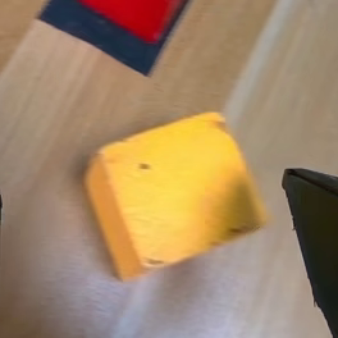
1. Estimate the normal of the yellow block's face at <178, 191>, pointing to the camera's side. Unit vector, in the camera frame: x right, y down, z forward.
x=0.26, y=-0.27, z=-0.93
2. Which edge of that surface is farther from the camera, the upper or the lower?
upper
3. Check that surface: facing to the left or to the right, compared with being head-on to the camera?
right
